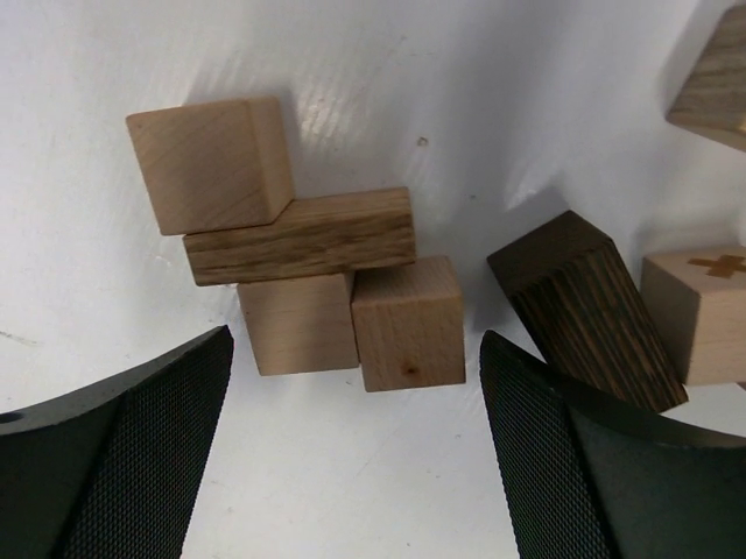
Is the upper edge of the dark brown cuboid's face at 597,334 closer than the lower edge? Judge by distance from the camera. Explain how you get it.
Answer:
Normal (right, down, forward): x=-0.05, y=0.39, z=-0.92
Result: yes
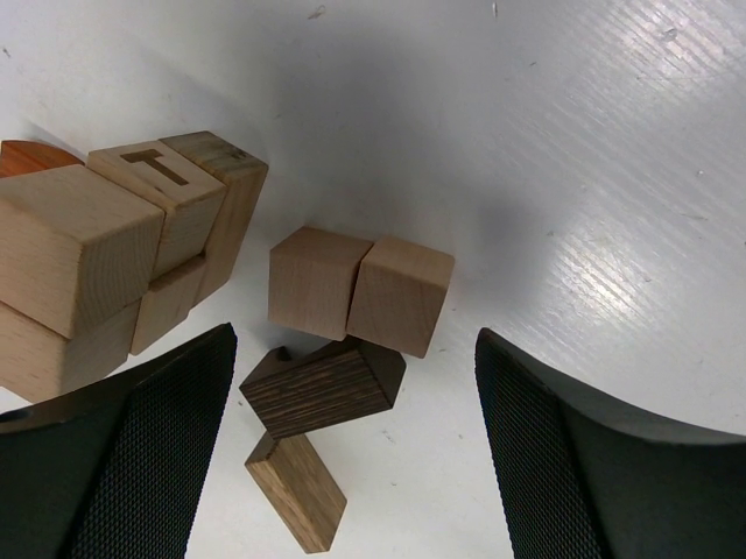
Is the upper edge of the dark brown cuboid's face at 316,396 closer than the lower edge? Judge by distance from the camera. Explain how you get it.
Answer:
Normal (right, down, forward): x=-0.23, y=0.39, z=-0.89
Result: yes
